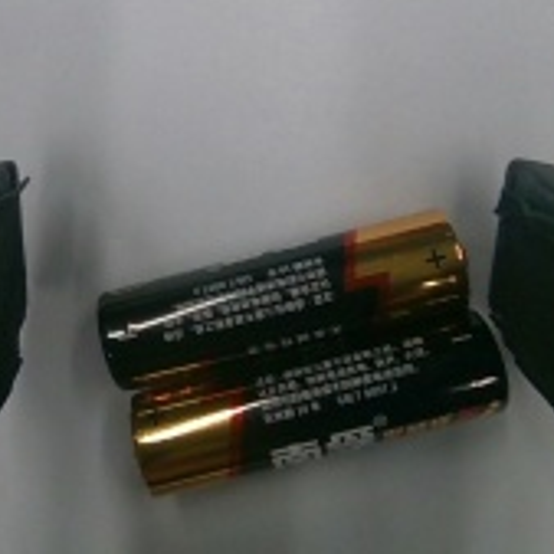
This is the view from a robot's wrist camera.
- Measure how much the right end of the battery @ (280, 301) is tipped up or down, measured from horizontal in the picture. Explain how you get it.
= Ends: right (463, 250); left (102, 349)
Result: 15 degrees up
